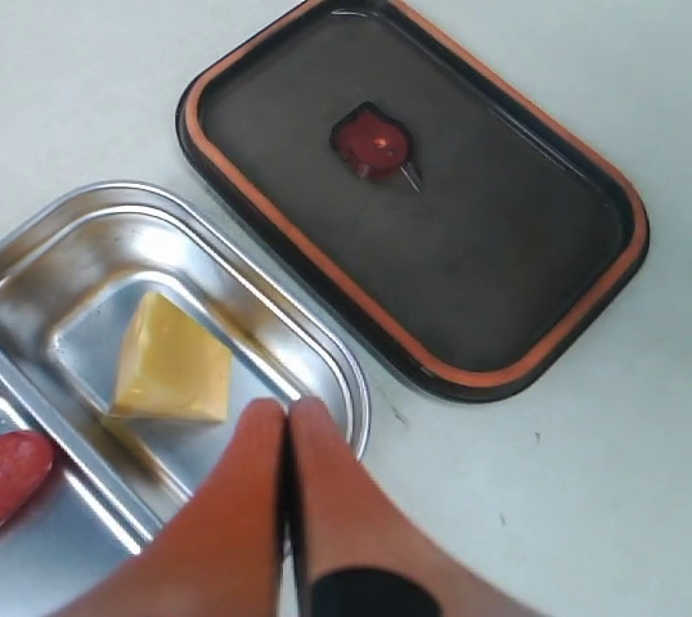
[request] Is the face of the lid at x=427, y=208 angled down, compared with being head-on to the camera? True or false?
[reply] False
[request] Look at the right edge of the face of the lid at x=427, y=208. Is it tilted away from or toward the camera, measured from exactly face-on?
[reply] Away
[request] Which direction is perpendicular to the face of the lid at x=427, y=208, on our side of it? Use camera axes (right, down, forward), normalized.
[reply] x=0.13, y=-0.34, z=-0.93
